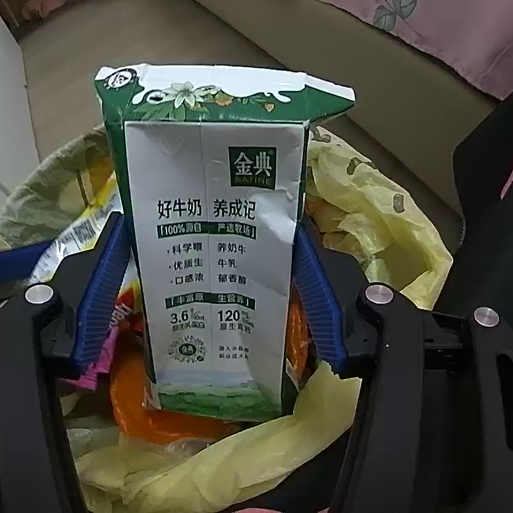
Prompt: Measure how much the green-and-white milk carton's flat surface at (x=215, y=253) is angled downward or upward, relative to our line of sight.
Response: 26° down

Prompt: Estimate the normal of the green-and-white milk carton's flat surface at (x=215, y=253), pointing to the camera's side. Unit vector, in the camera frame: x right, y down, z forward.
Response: x=0.08, y=0.44, z=-0.89

